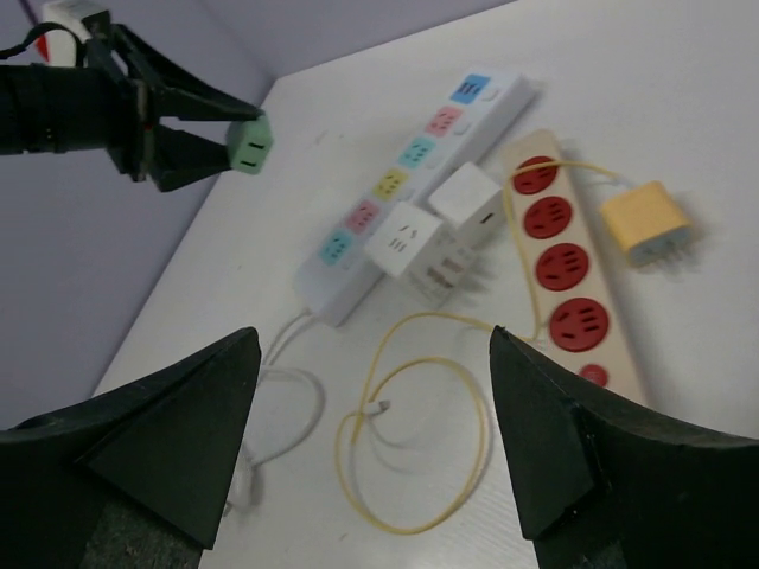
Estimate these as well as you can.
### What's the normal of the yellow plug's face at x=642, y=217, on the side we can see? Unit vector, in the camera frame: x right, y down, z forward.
[-0.54, -0.47, -0.70]

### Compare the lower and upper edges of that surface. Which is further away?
Upper.

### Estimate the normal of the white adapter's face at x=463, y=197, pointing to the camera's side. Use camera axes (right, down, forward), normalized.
[-0.58, -0.45, -0.68]

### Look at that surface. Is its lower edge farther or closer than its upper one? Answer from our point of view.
Closer.

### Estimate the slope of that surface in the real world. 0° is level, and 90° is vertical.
0 degrees.

